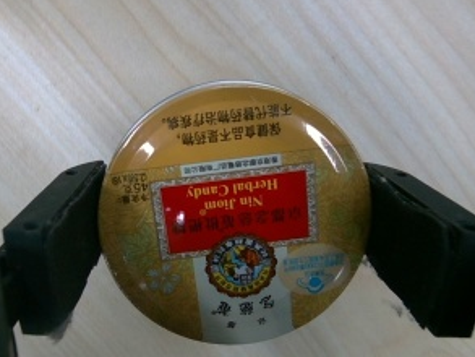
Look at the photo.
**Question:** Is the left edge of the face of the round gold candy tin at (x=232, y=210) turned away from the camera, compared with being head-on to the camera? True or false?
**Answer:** False

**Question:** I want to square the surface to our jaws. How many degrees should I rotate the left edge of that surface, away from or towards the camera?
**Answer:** Turn it 3° away from the camera

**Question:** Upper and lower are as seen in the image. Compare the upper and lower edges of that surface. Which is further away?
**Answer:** Lower

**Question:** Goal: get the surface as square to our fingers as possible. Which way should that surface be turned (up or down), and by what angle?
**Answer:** Turn it 8° down

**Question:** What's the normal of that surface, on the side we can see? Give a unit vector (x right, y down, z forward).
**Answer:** [0.15, 0.22, -0.96]

